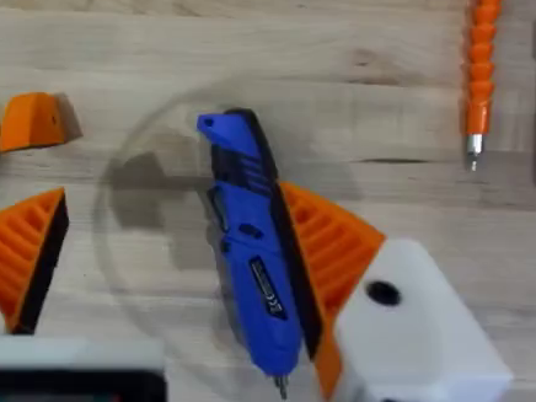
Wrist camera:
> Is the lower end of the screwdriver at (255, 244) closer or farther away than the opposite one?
Farther away.
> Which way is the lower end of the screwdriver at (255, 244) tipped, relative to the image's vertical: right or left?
Right.
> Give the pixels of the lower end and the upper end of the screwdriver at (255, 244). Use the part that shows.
(286, 397) and (228, 109)
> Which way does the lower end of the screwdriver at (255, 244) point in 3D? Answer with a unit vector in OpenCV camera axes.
(0.18, 0.97, 0.14)
